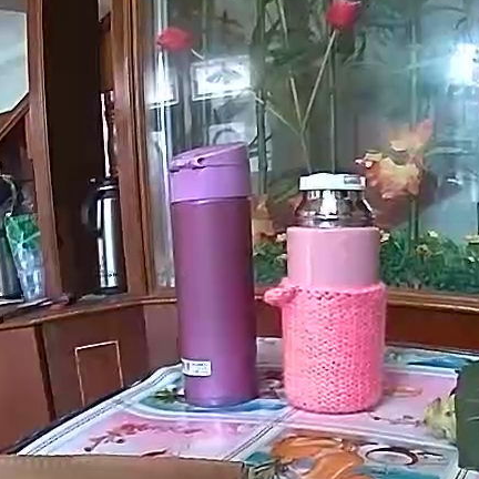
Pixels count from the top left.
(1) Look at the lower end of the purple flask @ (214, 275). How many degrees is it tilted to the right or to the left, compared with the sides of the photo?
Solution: To the right by 4°.
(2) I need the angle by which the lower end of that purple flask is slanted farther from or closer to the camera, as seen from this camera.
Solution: Farther from the camera by 4°.
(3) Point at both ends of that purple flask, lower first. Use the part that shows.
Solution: (224, 406) and (206, 145)
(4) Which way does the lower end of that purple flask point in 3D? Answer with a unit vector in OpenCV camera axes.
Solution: x=0.06, y=1.00, z=0.02
